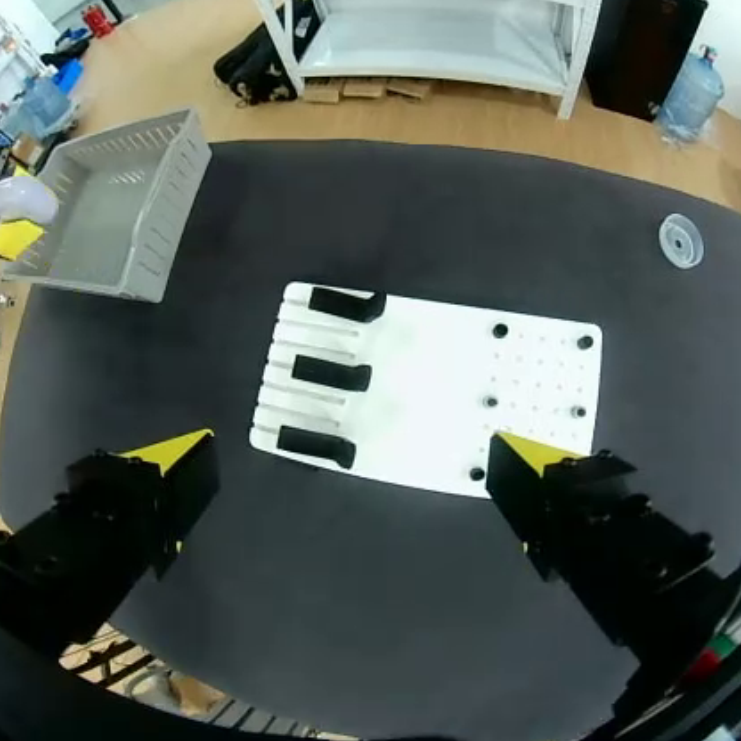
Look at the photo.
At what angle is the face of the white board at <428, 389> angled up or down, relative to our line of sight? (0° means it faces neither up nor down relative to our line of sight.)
Up by 5 degrees.
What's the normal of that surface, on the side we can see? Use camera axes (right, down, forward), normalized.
[-0.15, -0.13, -0.98]
